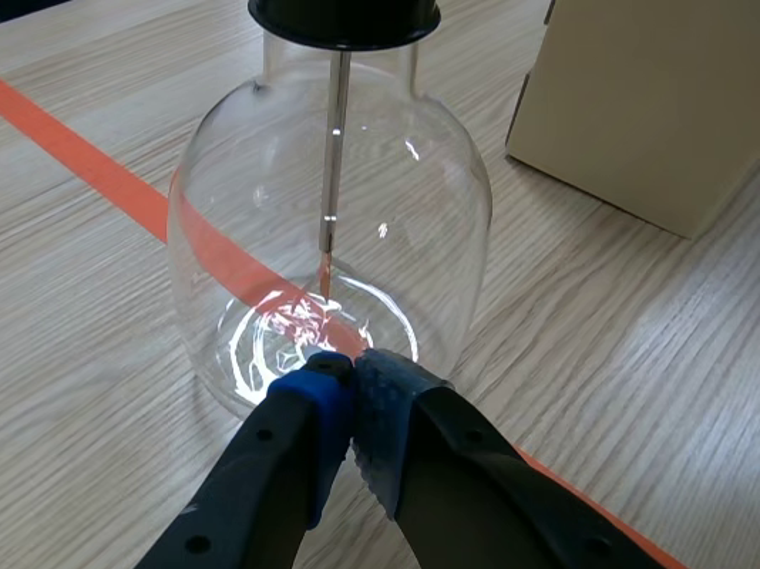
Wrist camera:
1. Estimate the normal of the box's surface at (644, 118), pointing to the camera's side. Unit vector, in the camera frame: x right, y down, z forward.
x=-0.61, y=0.51, z=-0.61
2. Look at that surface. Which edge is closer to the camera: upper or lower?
upper
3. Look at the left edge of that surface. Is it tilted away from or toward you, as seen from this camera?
away
